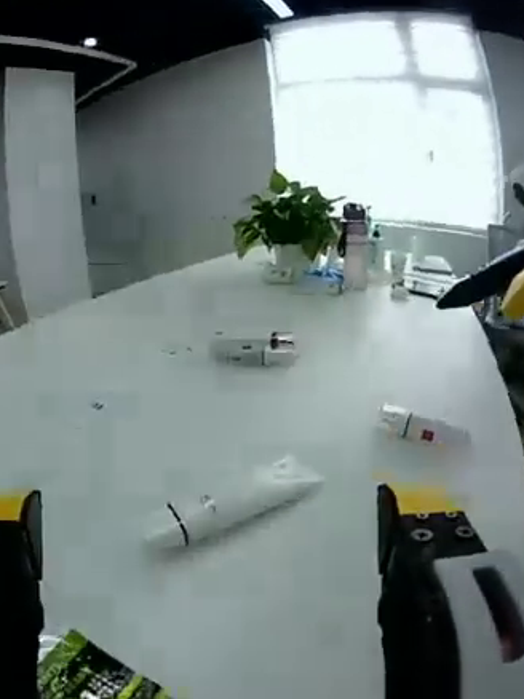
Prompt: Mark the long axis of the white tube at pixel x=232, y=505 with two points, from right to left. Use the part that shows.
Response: x=316, y=466 and x=145, y=537

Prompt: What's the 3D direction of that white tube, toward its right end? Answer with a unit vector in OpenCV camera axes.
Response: [0.79, -0.16, 0.60]

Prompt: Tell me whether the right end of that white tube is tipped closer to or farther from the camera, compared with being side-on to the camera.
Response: farther

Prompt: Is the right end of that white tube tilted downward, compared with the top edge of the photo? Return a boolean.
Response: false

